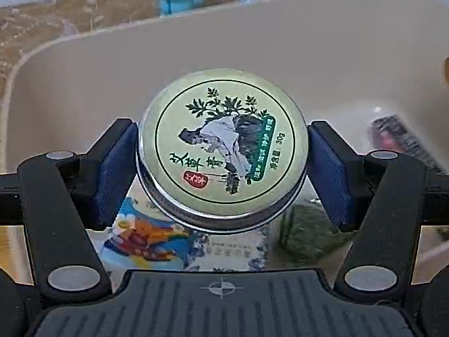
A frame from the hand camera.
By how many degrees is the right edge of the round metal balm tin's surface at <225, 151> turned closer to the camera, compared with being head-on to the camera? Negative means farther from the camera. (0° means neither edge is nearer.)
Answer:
-1
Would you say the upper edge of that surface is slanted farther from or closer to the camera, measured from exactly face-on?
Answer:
Farther from the camera.
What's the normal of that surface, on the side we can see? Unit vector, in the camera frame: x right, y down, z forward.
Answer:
x=0.02, y=-0.34, z=-0.94
